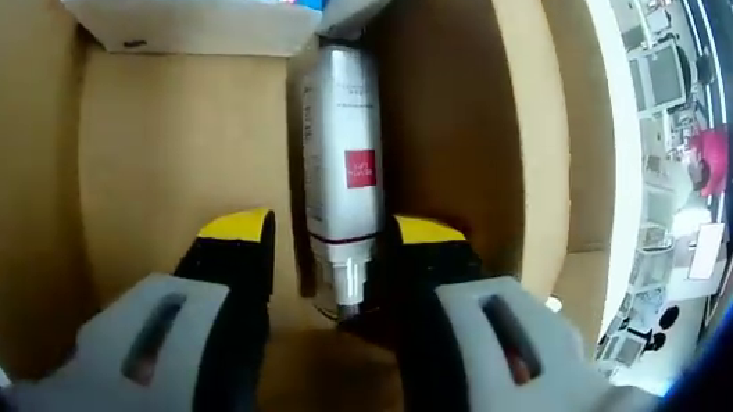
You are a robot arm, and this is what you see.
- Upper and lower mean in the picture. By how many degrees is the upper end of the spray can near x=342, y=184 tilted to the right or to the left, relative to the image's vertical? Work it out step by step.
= Ends: upper x=339, y=46; lower x=342, y=319
Result: Left by 1°.
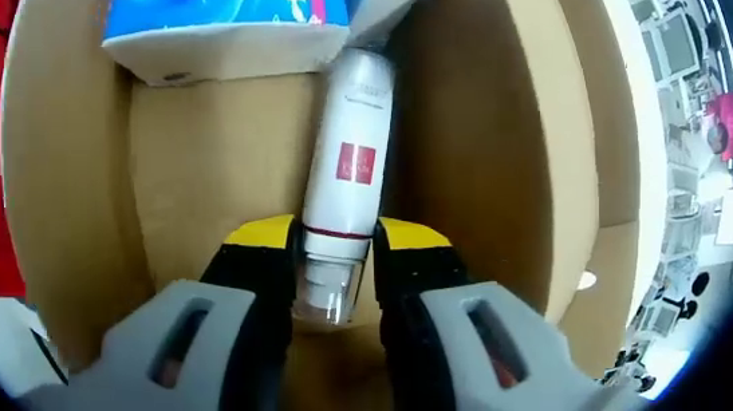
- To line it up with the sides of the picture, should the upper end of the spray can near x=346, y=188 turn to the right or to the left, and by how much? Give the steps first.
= Ends: upper x=364, y=50; lower x=322, y=322
Result: Turn it left by 9°.
